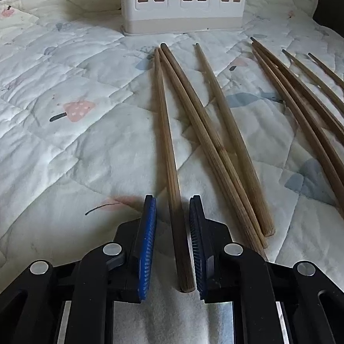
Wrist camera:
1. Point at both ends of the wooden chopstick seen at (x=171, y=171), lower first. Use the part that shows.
(x=187, y=292) and (x=155, y=48)
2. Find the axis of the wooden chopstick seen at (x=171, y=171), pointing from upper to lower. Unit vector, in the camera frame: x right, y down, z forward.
[0.11, 0.79, -0.60]
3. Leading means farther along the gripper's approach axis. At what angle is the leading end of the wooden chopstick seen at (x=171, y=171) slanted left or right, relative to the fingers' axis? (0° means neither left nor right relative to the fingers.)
7 deg left
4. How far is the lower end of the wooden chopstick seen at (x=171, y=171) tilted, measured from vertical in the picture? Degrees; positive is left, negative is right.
-7
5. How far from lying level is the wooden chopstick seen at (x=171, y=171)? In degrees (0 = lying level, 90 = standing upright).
0 deg
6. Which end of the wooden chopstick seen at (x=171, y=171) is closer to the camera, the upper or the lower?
Lower
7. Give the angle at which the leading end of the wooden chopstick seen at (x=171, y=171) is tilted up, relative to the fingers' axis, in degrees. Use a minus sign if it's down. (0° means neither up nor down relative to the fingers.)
30
